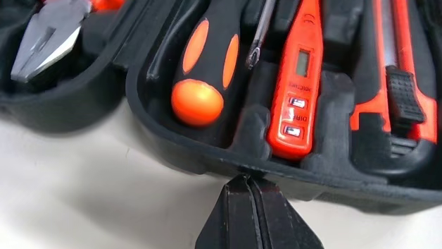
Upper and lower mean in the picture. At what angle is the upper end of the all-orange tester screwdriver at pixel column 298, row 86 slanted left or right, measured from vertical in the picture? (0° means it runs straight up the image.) right by 8 degrees
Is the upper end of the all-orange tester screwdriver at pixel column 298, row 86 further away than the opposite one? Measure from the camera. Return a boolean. true
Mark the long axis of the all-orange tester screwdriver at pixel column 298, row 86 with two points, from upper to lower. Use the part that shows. column 310, row 0 and column 287, row 159
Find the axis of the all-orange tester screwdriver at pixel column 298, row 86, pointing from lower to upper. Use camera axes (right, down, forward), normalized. (0.23, -0.81, 0.54)
